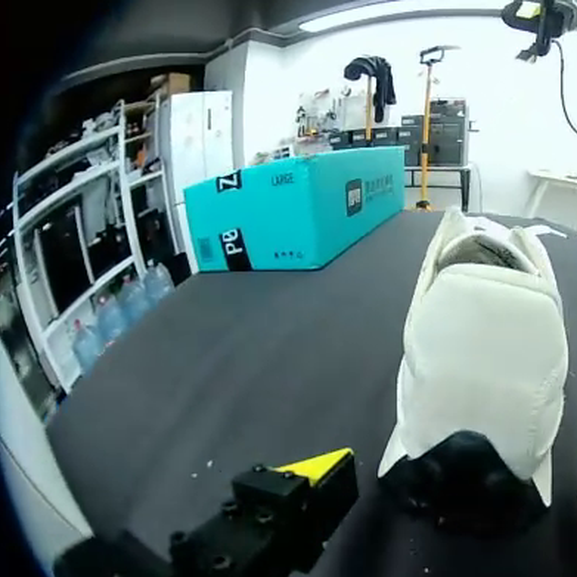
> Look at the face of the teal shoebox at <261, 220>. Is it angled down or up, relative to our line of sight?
Down
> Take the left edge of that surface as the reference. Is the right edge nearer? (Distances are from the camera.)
Yes
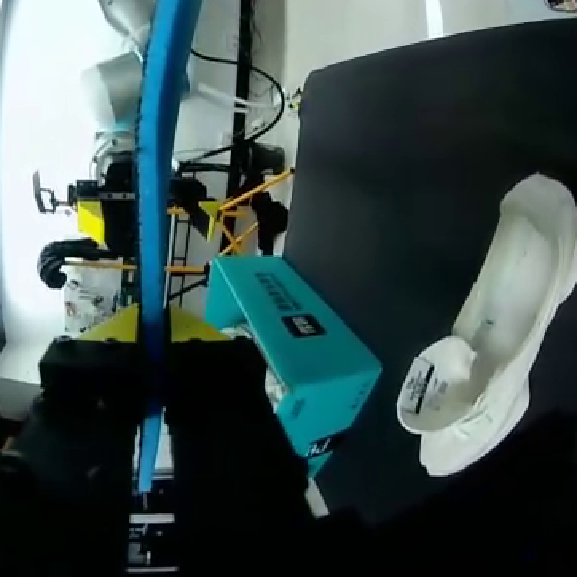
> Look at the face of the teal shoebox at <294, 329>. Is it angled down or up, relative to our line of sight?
Up
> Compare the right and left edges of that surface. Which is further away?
Right
